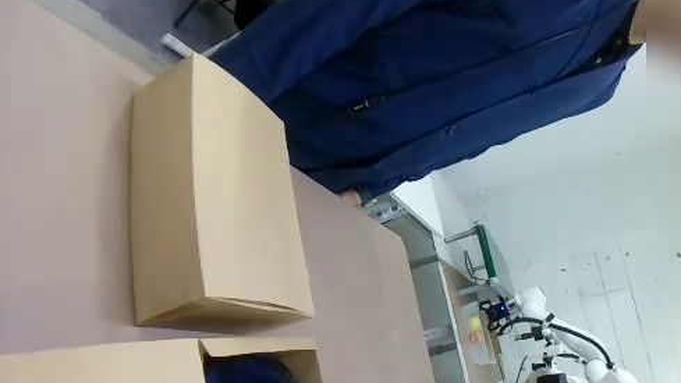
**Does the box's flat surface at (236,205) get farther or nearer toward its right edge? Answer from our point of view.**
farther

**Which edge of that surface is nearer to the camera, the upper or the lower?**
lower

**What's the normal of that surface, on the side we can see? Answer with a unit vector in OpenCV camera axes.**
(0.88, -0.33, -0.35)

